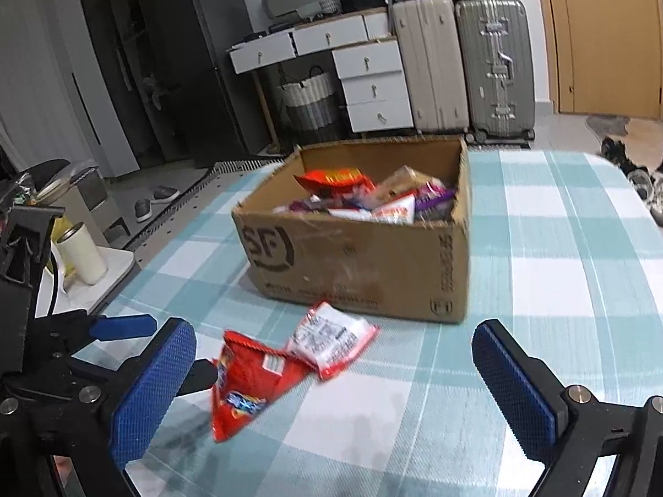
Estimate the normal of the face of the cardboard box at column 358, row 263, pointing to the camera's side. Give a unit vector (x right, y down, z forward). x=-0.40, y=0.61, z=-0.68
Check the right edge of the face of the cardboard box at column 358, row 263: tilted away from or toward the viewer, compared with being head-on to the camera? Toward the viewer
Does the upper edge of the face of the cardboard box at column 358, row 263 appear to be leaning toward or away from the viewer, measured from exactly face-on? Toward the viewer
